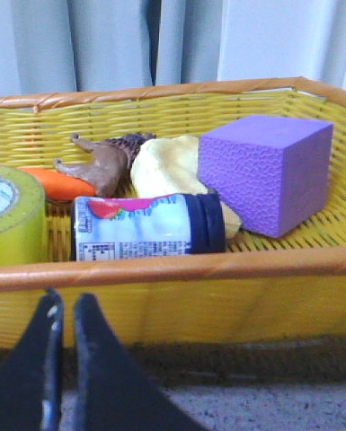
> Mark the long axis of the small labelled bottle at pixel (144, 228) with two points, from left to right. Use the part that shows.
(69, 231) and (224, 224)
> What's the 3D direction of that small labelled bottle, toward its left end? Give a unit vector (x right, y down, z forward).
x=-0.98, y=0.05, z=-0.20
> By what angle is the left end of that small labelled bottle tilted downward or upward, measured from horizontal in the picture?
down by 3 degrees
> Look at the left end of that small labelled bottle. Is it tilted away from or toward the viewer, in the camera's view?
toward
